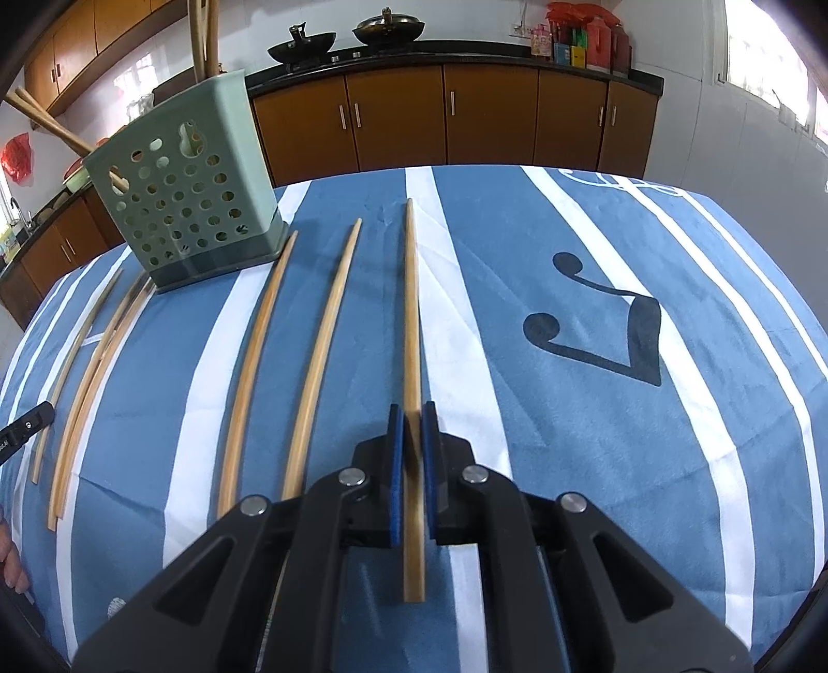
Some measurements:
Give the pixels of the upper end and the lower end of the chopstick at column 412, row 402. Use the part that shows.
column 410, row 198 and column 415, row 602
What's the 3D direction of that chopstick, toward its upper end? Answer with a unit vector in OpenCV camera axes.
[-0.01, -0.77, 0.64]
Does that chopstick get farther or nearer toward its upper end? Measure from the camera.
farther
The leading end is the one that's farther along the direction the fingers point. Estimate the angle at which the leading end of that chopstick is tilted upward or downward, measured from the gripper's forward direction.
36 degrees up
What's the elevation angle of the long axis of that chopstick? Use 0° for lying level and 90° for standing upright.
0 degrees
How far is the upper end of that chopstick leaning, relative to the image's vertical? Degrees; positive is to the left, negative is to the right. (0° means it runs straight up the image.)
1
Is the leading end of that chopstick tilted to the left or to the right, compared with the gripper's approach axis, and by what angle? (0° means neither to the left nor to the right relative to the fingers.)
1 degree left
